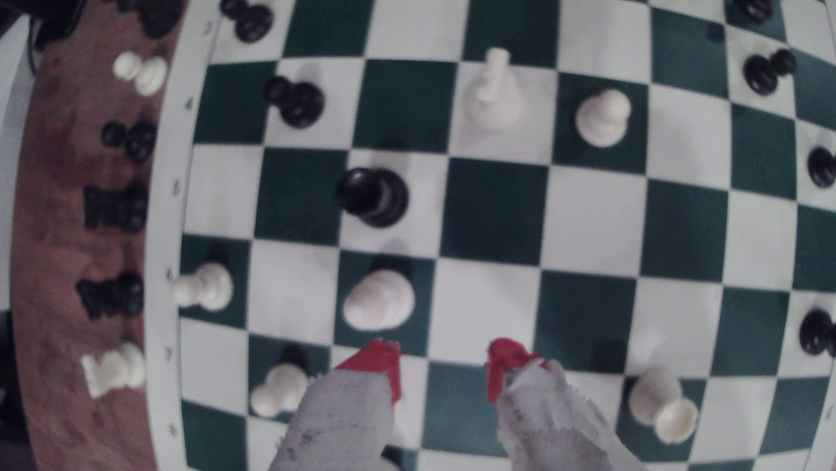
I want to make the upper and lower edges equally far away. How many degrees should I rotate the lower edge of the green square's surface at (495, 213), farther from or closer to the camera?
turn it 5° farther from the camera

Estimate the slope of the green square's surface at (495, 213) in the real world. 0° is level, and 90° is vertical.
1°

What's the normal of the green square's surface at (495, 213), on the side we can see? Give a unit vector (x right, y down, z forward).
x=-0.17, y=-0.05, z=-0.98

